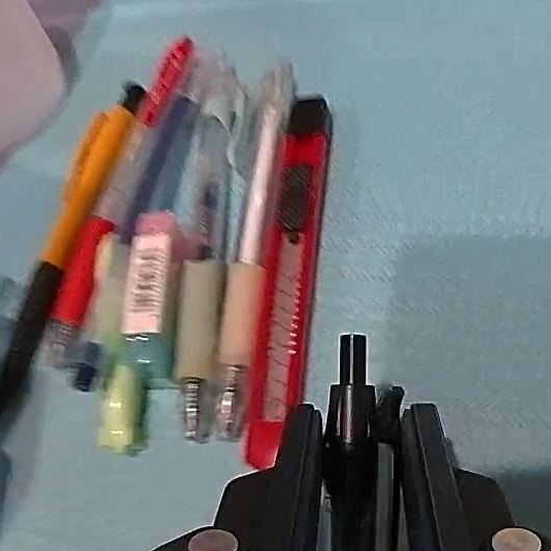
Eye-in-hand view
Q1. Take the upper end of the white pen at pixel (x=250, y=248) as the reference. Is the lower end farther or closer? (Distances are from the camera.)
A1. closer

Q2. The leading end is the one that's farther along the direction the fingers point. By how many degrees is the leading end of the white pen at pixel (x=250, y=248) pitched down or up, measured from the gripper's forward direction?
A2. up by 45 deg

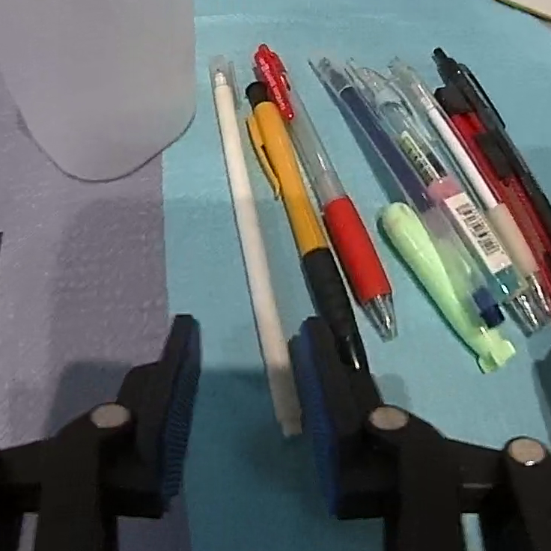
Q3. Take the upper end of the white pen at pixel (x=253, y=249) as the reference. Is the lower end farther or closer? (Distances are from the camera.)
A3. closer

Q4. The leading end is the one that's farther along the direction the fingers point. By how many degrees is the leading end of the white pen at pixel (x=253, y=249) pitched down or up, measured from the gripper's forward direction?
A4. up by 44 deg

